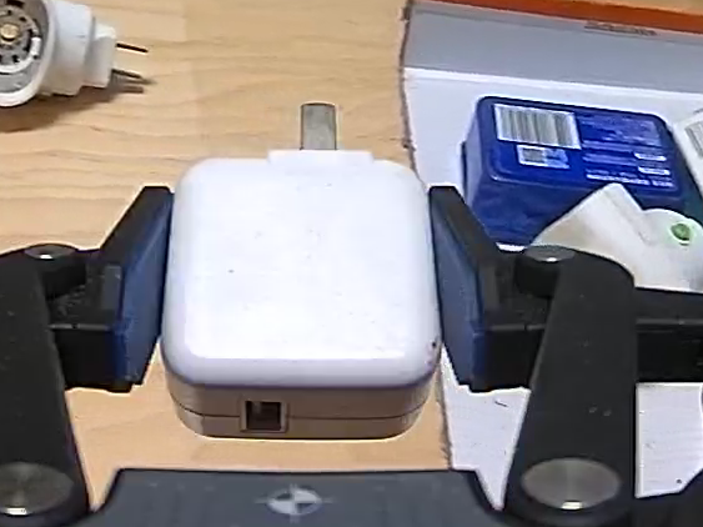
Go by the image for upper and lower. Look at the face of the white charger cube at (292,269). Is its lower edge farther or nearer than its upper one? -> nearer
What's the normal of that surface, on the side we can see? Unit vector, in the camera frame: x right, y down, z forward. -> x=0.01, y=-0.56, z=-0.83
